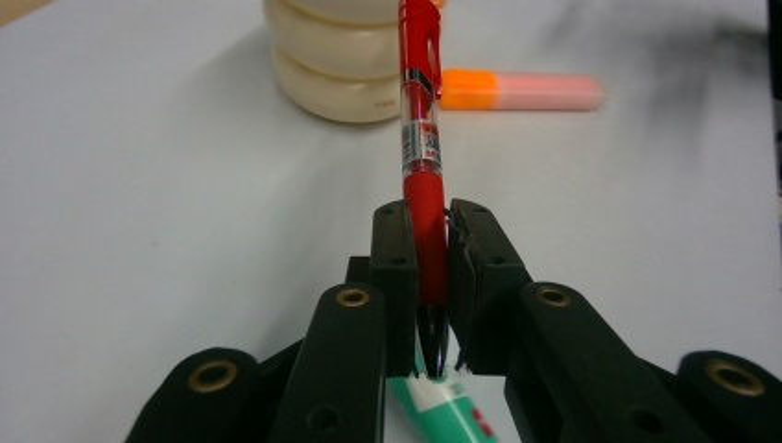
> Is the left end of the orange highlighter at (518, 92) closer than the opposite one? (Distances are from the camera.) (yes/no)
Yes
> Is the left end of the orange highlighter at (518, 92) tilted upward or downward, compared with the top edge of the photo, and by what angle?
2 deg upward
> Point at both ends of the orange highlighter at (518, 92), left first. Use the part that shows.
(440, 89) and (605, 95)
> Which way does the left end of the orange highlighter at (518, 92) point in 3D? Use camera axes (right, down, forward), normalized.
[-0.99, 0.02, -0.16]
